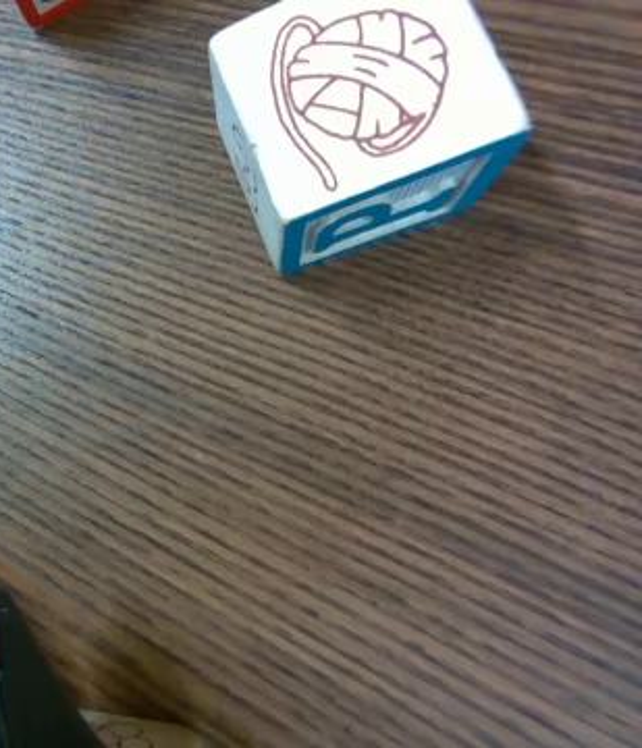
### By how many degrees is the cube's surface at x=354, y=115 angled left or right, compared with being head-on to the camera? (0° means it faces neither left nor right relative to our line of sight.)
5° right

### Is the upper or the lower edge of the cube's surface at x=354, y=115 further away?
the upper edge

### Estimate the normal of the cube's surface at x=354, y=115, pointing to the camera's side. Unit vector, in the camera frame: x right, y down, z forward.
[0.07, -0.09, -0.99]

